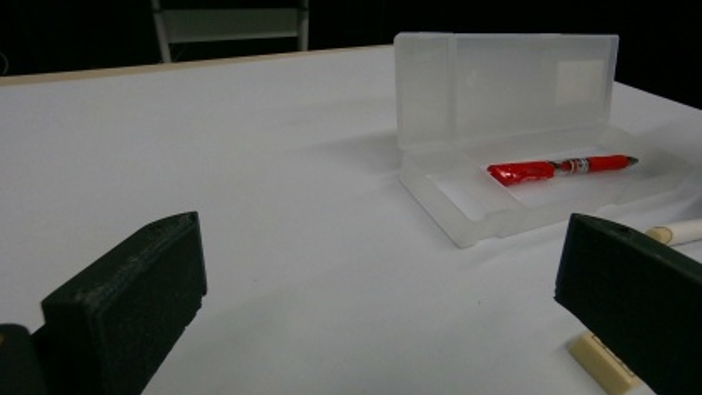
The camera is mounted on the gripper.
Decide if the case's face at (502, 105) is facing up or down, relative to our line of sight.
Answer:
down
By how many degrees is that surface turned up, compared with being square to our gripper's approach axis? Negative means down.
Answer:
-1
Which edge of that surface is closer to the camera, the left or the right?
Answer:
left
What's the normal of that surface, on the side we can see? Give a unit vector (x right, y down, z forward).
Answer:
[0.42, 0.28, -0.86]
